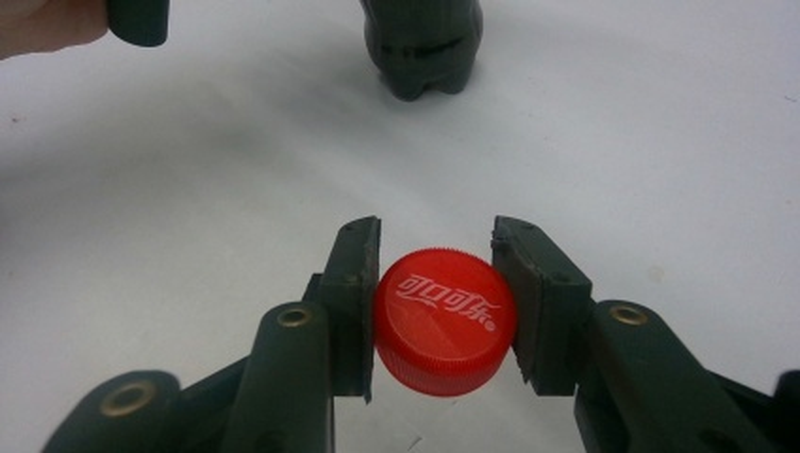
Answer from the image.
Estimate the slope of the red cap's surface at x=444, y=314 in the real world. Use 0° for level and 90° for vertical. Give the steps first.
Normal (right, down, forward): (0.06, -0.60, -0.80)
Up: (-0.15, -0.51, -0.85)
Result: 13°
